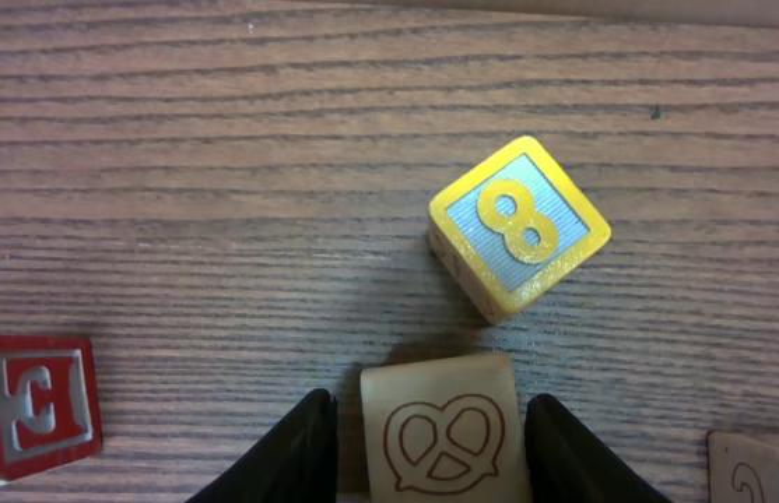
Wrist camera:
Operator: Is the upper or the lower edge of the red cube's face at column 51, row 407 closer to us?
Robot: lower
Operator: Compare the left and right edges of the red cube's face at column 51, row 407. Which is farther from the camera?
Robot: right
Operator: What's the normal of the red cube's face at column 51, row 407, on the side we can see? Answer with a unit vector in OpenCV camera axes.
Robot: x=0.95, y=-0.29, z=-0.08
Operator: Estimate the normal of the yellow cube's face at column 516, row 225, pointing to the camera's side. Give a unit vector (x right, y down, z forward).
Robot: x=-0.12, y=-0.21, z=-0.97
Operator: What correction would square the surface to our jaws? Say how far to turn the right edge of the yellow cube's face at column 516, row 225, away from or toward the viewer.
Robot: 0°
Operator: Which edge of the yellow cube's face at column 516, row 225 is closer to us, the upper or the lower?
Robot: lower
